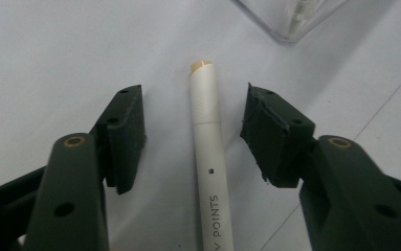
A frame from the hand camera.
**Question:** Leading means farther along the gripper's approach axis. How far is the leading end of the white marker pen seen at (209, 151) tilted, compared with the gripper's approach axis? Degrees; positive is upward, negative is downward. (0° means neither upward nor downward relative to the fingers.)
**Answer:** 63

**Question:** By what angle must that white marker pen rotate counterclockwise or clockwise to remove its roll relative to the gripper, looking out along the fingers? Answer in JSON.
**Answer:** {"turn": "CW", "degrees": 5}

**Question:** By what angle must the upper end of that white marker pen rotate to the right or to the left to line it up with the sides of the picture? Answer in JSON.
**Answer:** {"turn": "right", "degrees": 5}

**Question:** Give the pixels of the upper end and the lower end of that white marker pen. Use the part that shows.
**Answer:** (200, 61) and (218, 250)

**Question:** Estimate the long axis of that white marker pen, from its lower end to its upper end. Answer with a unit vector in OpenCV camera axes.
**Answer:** x=-0.09, y=-0.98, z=0.15

